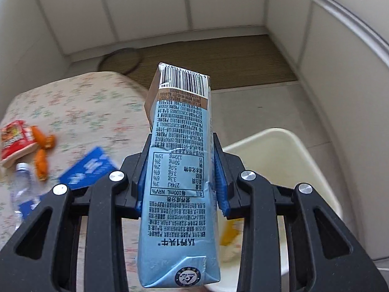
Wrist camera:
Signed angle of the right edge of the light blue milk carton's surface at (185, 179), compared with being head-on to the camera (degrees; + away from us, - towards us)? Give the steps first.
Normal (right, down, forward): [0.04, -0.43, -0.90]
Result: 0
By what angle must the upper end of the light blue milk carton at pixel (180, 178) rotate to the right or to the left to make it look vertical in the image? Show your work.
Ends: upper (183, 63); lower (177, 289)
Result: Turn it 1° left.
